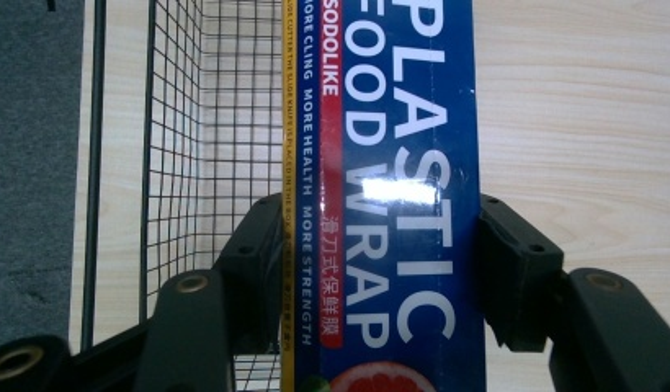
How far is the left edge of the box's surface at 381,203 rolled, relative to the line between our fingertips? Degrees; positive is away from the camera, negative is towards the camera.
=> -8
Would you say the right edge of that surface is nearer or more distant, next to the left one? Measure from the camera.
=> More distant
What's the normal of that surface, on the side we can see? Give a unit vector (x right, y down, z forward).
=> [0.12, -0.13, -0.98]
